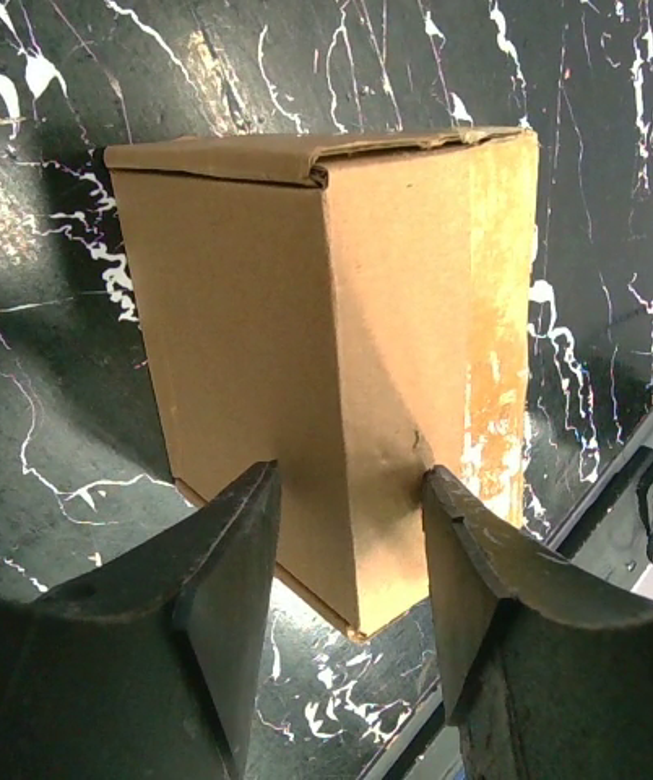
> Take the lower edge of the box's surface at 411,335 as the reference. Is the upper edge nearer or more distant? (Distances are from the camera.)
Nearer
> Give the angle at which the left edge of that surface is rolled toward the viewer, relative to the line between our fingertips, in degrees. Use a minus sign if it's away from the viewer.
40
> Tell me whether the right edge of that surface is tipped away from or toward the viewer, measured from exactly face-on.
Away
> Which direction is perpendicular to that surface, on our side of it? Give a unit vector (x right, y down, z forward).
(0.61, 0.28, -0.74)
